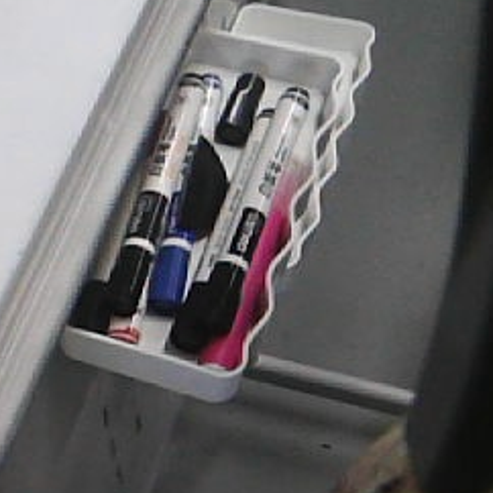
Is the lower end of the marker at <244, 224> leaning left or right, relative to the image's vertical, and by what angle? 22 degrees left.
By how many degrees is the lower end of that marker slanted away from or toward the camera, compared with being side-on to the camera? 36 degrees toward.
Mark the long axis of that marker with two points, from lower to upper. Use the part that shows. <192, 354> and <300, 87>
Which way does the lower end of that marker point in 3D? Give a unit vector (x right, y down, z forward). [-0.29, 0.78, -0.56]
